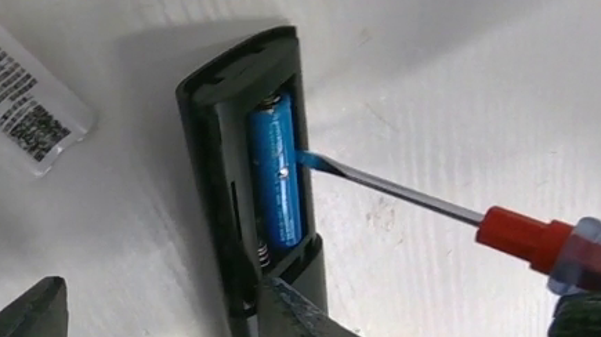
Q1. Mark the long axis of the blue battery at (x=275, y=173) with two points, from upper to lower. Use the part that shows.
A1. (x=266, y=95) and (x=285, y=250)

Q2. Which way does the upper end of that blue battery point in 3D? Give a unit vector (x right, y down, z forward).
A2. x=-0.09, y=-0.85, z=-0.51

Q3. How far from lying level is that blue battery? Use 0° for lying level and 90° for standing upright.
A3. 2°

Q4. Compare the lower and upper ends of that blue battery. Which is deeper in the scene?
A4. Lower

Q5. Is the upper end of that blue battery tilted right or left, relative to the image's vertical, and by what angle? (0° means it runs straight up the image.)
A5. 7° left

